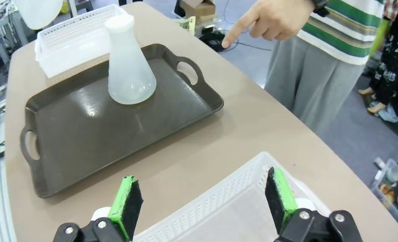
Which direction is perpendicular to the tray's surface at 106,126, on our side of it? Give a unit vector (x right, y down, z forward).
(0.02, -0.64, -0.77)
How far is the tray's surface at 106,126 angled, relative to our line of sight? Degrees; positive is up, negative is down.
41
